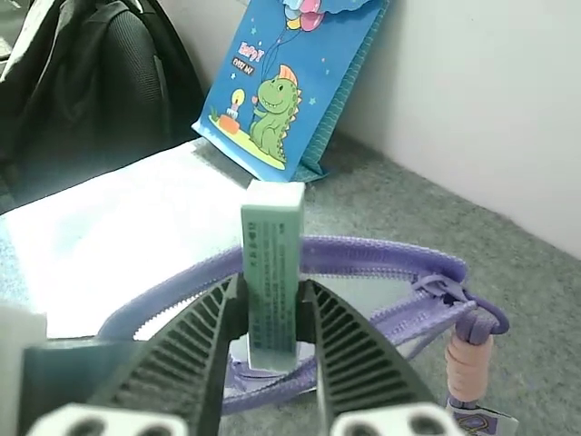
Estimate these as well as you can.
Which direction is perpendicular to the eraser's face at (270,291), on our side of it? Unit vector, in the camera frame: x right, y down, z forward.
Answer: [-0.17, 0.44, -0.88]
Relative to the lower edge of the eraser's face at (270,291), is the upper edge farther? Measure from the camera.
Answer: No.
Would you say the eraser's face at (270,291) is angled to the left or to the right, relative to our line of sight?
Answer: Left.
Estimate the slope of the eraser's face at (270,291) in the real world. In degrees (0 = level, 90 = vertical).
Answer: 75 degrees.
